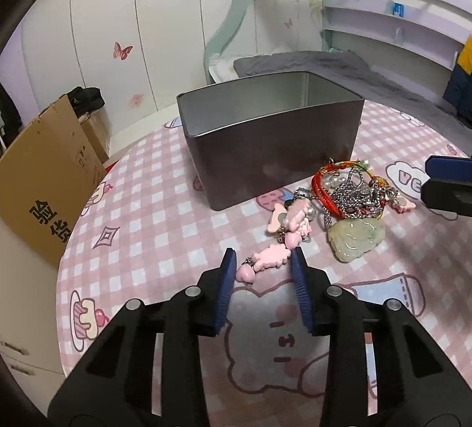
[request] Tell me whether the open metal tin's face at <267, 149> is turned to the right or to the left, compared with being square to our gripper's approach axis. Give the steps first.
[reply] Normal (right, down, forward): x=0.34, y=0.72, z=-0.61
Fingers: x=0.12, y=-0.31, z=0.94
Result: To the right
